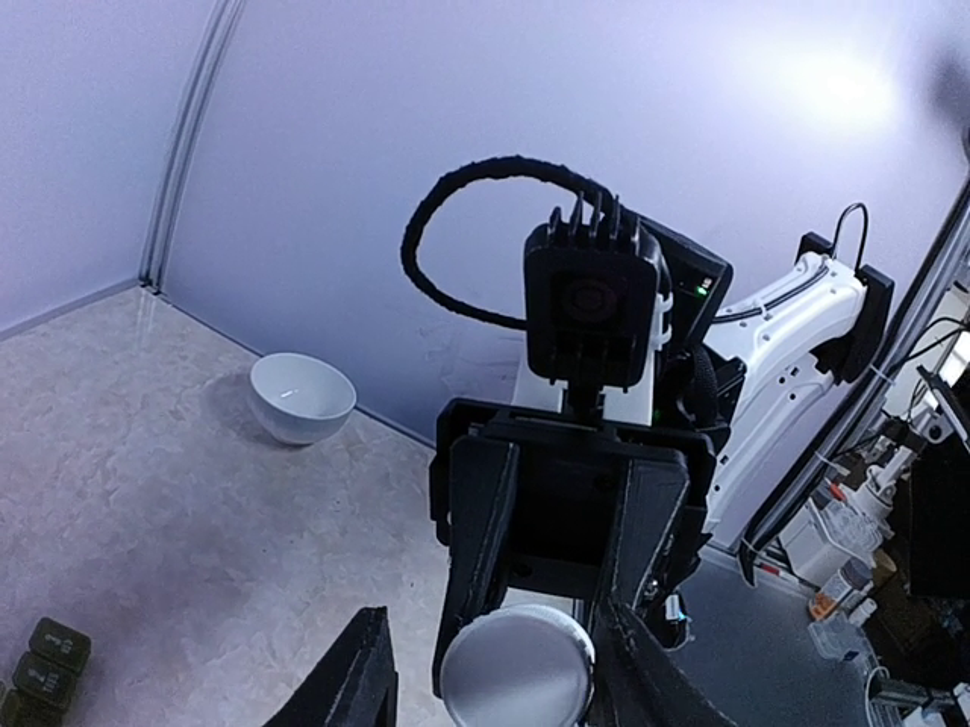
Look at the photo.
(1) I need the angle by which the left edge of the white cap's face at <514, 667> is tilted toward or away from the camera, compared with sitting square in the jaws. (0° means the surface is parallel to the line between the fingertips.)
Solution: away by 8°
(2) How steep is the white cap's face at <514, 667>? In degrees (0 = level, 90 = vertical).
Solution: 57°
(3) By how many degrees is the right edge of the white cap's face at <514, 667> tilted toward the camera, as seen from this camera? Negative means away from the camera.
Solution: 6
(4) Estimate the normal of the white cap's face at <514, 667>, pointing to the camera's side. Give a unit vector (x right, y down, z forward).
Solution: (-0.16, -0.28, -0.95)
